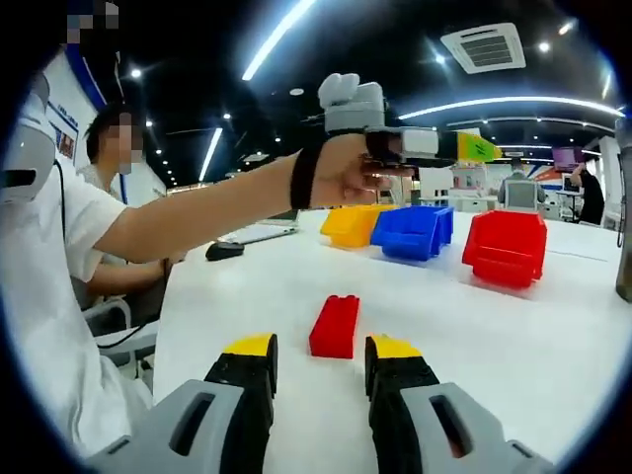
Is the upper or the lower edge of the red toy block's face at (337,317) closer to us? the lower edge
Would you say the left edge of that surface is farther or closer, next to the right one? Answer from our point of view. farther
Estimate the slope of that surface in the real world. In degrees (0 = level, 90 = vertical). 1°
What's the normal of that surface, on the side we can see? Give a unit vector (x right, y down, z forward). (-0.12, -0.97, -0.19)
